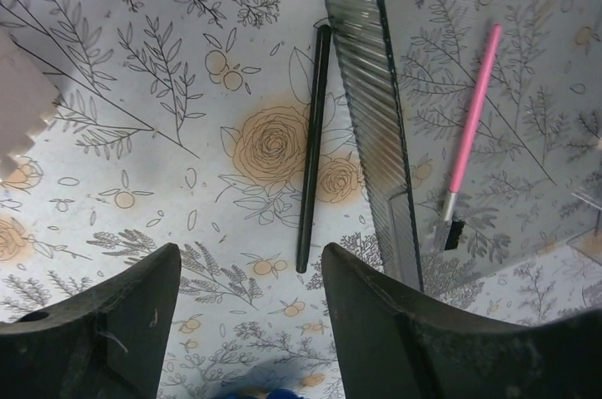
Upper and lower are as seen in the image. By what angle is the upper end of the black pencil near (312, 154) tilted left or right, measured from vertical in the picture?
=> 5° right.
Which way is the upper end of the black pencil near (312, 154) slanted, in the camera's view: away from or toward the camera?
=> Toward the camera.
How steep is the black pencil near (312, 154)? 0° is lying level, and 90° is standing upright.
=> 1°.
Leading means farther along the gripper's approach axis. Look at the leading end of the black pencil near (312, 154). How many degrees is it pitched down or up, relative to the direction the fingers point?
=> 72° up.
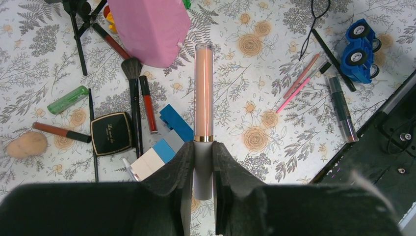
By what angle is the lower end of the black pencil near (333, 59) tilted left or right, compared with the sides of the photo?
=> 34° right.
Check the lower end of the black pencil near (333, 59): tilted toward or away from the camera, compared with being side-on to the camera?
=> Toward the camera.
